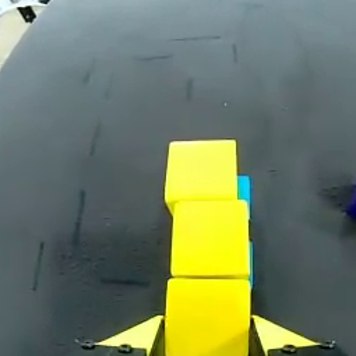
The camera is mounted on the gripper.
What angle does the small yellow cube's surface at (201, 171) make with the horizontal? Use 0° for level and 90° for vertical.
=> 1 degree
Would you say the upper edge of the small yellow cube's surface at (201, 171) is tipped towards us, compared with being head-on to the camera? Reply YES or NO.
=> NO
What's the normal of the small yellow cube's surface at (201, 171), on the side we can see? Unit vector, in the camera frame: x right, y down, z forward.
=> [-0.17, -0.49, -0.85]
